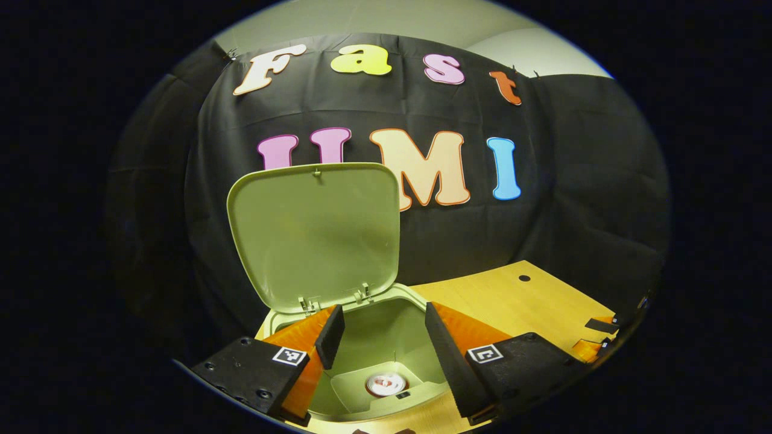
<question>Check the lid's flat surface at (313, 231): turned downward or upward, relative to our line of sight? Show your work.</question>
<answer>Normal (right, down, forward): (0.48, 0.35, -0.80)
Result: down</answer>
